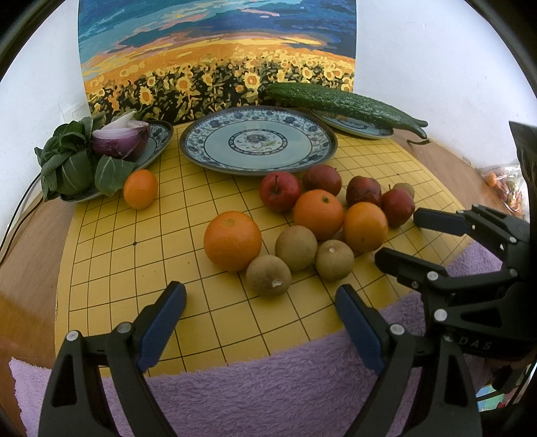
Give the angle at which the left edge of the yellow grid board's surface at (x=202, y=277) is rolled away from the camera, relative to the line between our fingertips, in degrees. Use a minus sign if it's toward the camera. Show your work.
Normal (right, down, forward): x=0.04, y=-0.66, z=-0.75
Line between the fingertips: x=1.00, y=0.01, z=0.06
Result: 0

